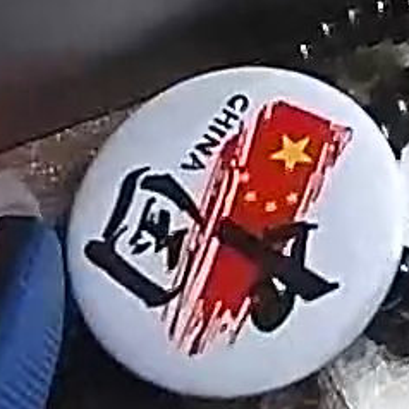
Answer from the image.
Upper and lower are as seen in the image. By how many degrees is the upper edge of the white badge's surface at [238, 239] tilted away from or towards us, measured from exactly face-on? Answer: Away from us by 8°
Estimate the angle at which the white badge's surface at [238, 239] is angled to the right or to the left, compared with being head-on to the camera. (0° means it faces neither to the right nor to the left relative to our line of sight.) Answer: To the left by 2°
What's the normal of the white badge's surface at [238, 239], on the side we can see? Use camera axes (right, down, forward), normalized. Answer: (-0.07, -0.17, -0.98)
